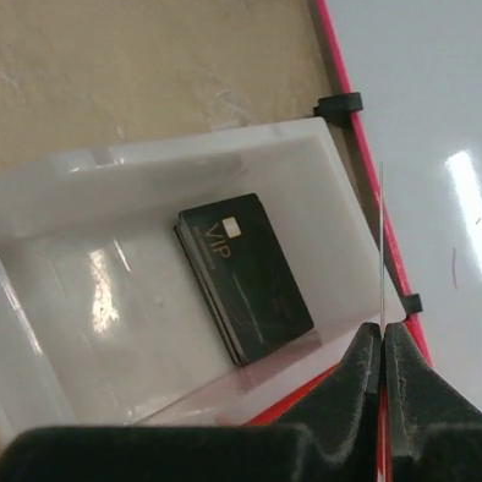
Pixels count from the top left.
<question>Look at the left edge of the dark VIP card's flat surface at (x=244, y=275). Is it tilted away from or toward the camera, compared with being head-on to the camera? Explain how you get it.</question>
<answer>Normal (right, down, forward): [0.48, -0.28, -0.83]
Result: toward</answer>
